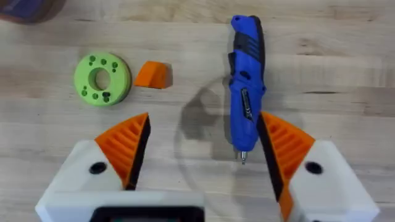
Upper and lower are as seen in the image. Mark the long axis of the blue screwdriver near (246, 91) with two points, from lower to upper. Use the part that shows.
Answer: (242, 164) and (250, 14)
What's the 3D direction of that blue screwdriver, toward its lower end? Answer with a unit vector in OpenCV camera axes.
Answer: x=-0.05, y=1.00, z=0.02
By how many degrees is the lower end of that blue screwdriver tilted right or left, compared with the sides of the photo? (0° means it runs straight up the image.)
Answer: Left by 3°
